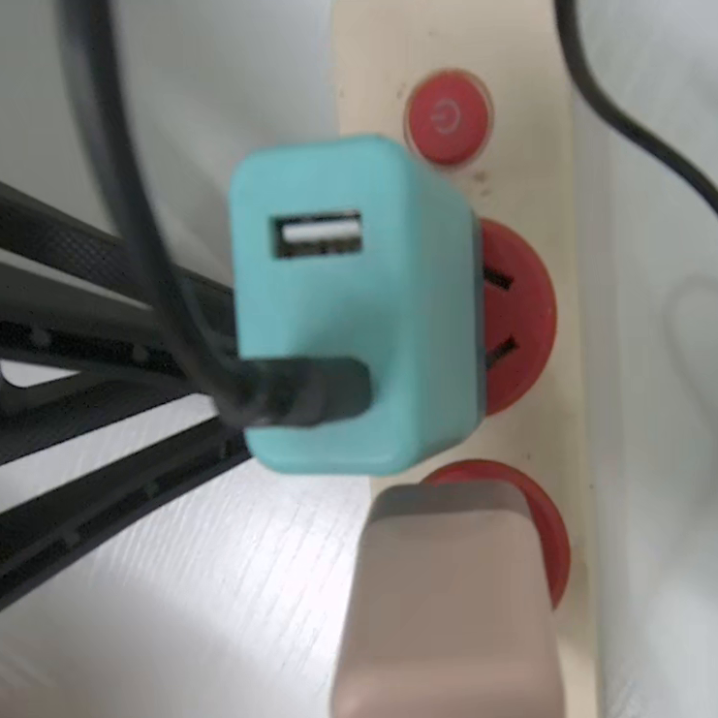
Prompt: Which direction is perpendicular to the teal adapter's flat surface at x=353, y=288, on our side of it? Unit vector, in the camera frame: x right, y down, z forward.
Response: (-0.23, -0.01, -0.97)

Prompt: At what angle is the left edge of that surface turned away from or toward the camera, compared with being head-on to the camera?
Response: 14° away

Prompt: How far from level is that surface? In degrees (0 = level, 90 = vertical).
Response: 7°

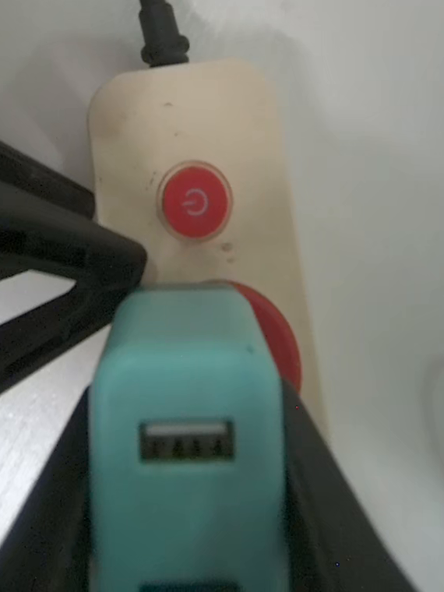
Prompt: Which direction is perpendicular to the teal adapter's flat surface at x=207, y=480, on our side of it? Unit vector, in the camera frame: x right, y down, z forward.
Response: (0.10, 0.15, -0.98)

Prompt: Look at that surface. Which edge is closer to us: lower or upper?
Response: upper

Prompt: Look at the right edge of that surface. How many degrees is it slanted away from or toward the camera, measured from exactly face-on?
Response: 4° away

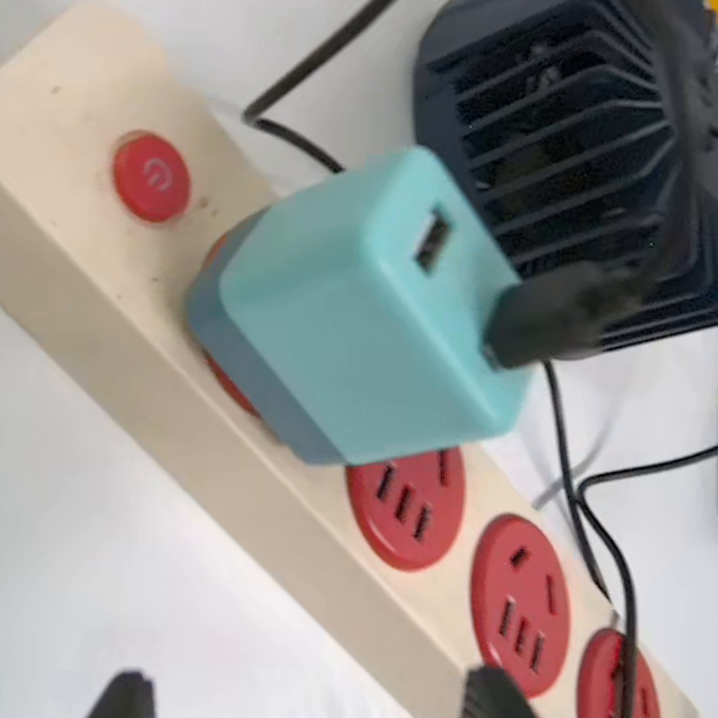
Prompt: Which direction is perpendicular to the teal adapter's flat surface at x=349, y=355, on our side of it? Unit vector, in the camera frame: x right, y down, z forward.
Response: (-0.38, 0.65, -0.66)

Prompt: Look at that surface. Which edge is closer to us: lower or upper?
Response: upper

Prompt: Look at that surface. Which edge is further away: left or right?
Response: left

